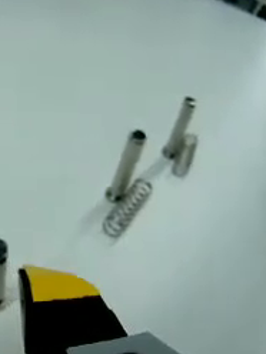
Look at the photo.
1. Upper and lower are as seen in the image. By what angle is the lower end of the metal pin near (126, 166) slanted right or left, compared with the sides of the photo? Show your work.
Ends: lower (112, 201); upper (139, 130)
Result: Left by 21 deg
